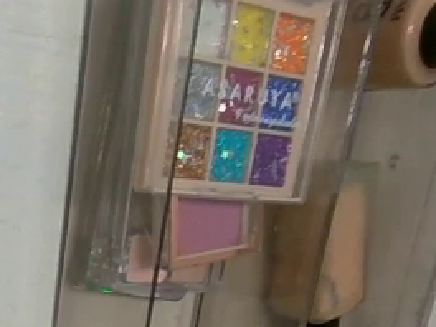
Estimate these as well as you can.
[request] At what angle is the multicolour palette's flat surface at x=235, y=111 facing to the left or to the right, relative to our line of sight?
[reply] to the right by 43 degrees
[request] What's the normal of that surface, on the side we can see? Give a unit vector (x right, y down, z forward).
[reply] (0.66, 0.08, -0.74)
